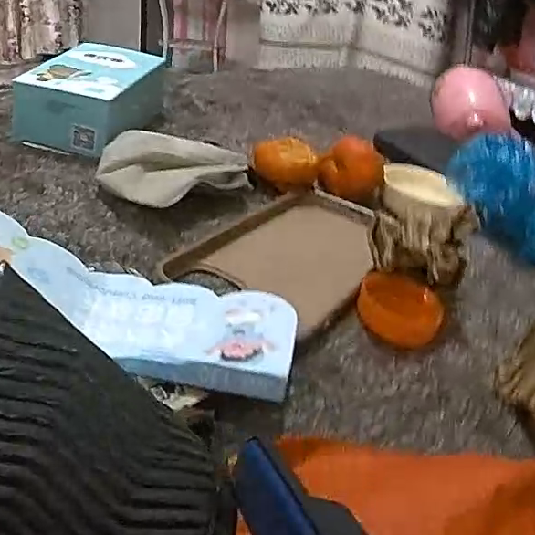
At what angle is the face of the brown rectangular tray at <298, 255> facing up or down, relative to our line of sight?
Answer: 62 degrees up
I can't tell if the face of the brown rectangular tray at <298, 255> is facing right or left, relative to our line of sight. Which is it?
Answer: right
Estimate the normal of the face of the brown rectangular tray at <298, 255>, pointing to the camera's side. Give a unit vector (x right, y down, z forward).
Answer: x=0.17, y=-0.85, z=-0.49
